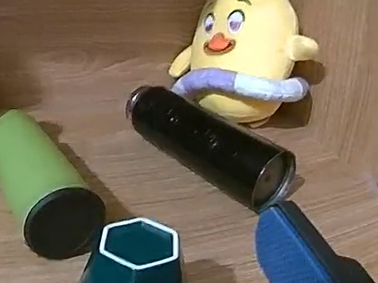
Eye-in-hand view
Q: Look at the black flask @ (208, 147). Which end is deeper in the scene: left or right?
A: Left
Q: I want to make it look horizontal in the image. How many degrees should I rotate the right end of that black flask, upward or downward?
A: Turn it 32 degrees up
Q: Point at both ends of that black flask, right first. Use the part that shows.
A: (287, 196) and (128, 98)
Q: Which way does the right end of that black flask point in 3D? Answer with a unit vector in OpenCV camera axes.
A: x=0.66, y=0.42, z=-0.62
